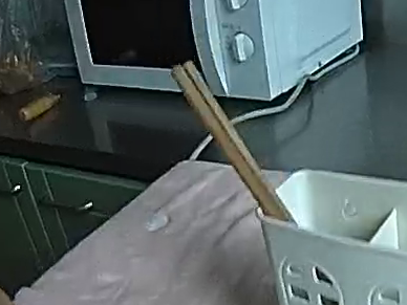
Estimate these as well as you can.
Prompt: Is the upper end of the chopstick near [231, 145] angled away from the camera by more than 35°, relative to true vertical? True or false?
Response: False

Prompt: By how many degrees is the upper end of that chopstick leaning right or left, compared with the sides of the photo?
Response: 33° left

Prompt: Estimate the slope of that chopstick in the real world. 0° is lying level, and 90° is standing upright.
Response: 63°

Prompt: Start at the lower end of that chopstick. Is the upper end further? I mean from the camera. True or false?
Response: False

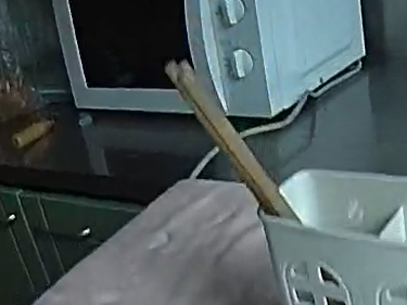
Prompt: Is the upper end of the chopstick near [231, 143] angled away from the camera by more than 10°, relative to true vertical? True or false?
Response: True

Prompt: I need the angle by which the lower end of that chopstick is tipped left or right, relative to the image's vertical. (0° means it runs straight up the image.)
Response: 36° right

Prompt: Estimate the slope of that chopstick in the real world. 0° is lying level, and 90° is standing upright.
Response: 58°

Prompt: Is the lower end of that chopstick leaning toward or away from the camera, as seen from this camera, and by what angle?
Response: 1° toward

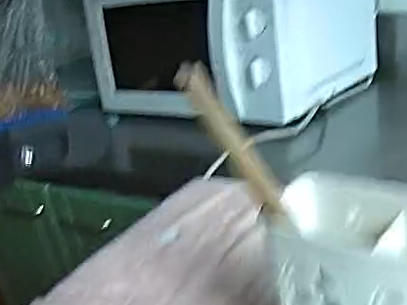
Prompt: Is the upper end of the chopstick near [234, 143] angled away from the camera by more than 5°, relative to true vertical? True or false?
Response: True

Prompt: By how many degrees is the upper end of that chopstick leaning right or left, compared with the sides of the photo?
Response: 35° left

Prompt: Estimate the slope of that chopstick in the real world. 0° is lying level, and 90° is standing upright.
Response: 60°

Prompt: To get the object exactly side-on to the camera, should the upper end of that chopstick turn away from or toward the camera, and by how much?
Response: Turn it 4° away from the camera

